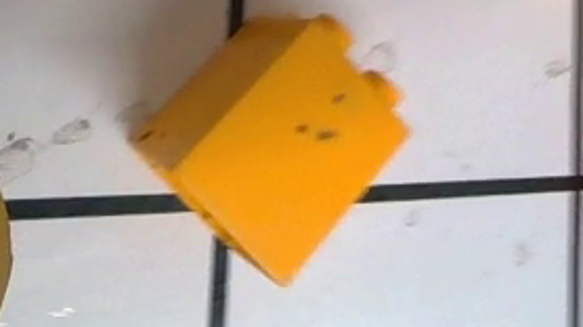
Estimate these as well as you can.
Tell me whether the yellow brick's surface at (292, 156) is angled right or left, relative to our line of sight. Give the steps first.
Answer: Normal (right, down, forward): [0.42, 0.18, -0.89]
Result: Right
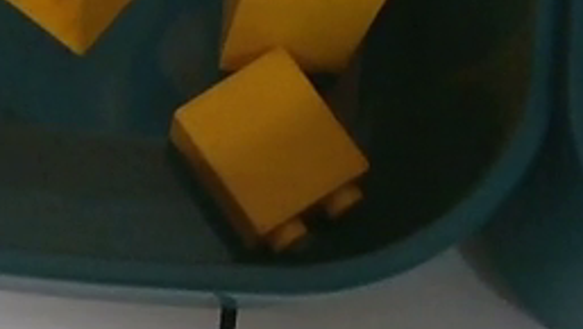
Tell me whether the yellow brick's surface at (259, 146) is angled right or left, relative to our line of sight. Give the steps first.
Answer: Normal (right, down, forward): [0.19, -0.34, -0.92]
Result: Right
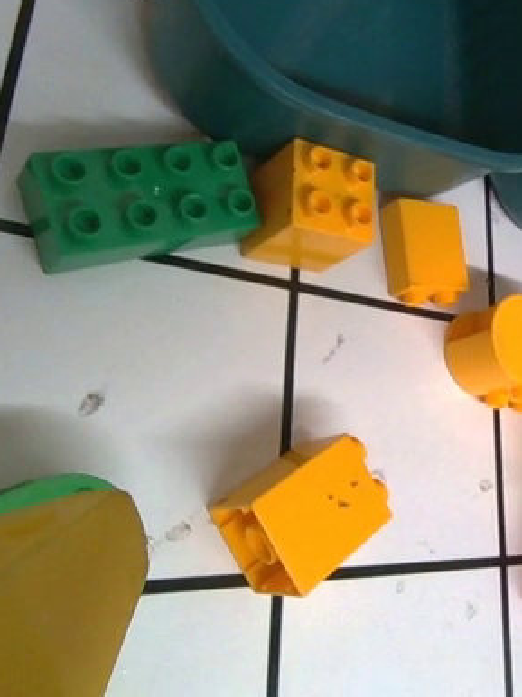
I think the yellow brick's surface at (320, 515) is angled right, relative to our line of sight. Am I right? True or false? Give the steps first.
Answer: Normal (right, down, forward): [0.42, -0.20, -0.88]
Result: True
